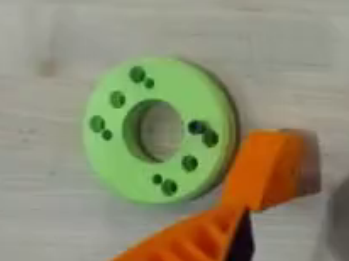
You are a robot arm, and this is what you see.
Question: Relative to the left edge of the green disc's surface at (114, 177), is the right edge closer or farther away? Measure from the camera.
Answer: Closer

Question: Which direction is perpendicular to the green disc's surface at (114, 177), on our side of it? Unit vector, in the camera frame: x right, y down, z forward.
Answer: [-0.39, -0.03, -0.92]

